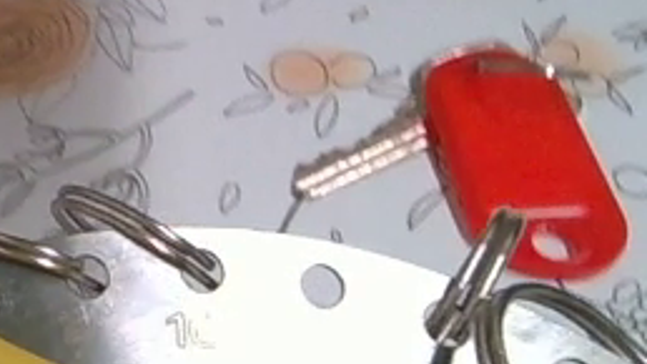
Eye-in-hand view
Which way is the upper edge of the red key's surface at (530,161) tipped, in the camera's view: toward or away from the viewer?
Away.
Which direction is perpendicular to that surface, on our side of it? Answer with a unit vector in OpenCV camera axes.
(0.03, -0.55, -0.83)
